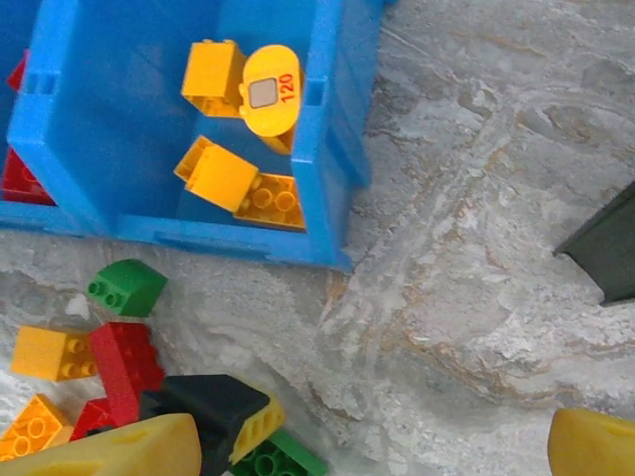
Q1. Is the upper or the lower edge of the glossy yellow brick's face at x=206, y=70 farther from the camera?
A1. Upper.

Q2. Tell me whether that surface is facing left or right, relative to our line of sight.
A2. Left.

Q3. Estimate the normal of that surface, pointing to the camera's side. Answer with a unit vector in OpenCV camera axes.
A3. [-0.29, -0.19, -0.94]

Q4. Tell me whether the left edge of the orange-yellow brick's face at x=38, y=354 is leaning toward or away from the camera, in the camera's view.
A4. Away.

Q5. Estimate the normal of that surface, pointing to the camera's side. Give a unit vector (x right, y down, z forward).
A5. [-0.31, -0.19, -0.93]

